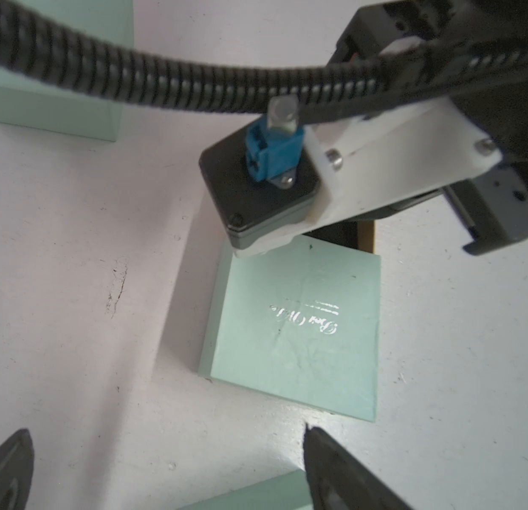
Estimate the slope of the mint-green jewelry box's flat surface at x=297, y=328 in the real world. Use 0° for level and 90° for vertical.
1°
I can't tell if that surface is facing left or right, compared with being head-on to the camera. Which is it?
Right
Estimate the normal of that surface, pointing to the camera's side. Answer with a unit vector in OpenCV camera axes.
[0.42, -0.23, -0.88]
